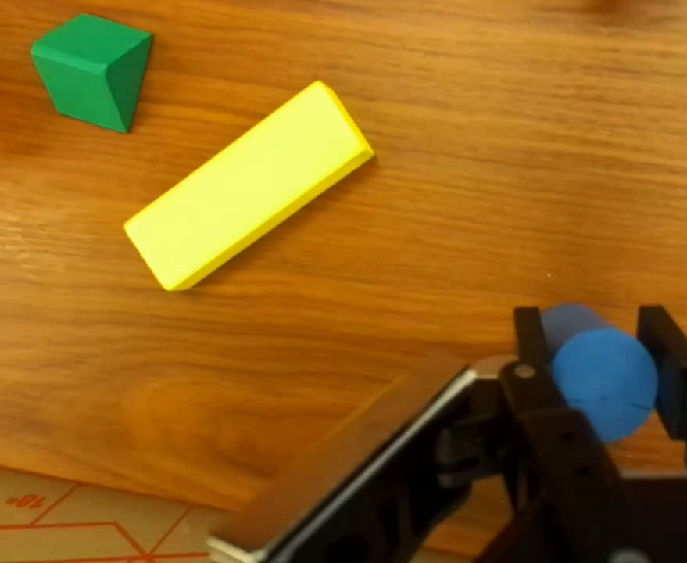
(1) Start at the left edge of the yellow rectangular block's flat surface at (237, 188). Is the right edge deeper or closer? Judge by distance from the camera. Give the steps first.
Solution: Normal (right, down, forward): [-0.31, 0.07, -0.95]
Result: Closer
